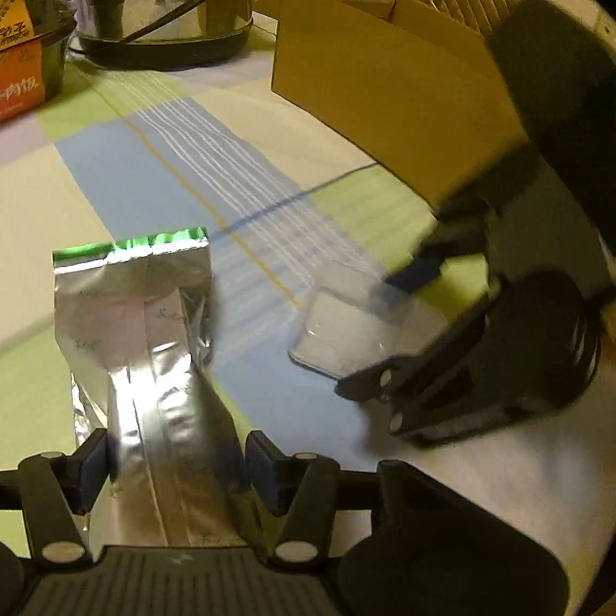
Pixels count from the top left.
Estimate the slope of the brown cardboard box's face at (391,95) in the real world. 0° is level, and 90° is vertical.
87°
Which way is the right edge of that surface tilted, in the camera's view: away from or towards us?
towards us
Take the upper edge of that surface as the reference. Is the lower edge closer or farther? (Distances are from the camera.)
farther
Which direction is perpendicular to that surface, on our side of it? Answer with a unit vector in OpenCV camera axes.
x=-0.72, y=0.49, z=-0.49
